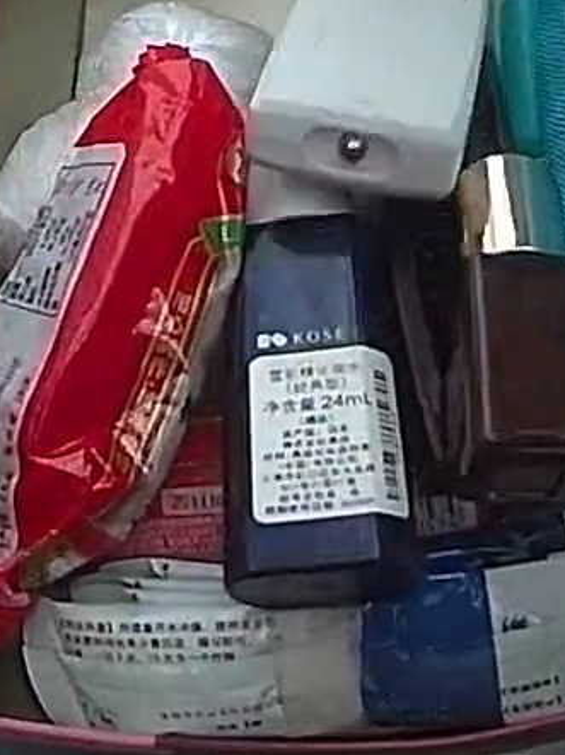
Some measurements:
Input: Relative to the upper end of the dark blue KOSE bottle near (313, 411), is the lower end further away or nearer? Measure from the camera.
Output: nearer
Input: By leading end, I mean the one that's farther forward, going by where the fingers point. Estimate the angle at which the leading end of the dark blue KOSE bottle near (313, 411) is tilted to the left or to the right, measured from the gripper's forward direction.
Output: 2 degrees to the right
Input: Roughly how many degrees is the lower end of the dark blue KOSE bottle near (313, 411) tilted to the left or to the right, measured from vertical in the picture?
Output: 1 degree to the left
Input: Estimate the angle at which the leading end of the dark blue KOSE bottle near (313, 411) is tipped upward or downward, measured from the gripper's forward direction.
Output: 13 degrees upward
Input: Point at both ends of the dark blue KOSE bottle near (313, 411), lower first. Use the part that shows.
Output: (310, 608) and (314, 212)
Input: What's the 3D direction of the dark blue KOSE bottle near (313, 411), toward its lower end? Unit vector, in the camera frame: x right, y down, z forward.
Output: x=-0.02, y=0.88, z=-0.48
